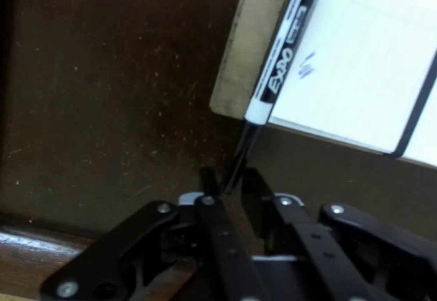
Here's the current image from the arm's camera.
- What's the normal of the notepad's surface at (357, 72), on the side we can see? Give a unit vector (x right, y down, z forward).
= (0.15, 0.32, -0.94)
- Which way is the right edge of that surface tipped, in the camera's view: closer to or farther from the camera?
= Farther
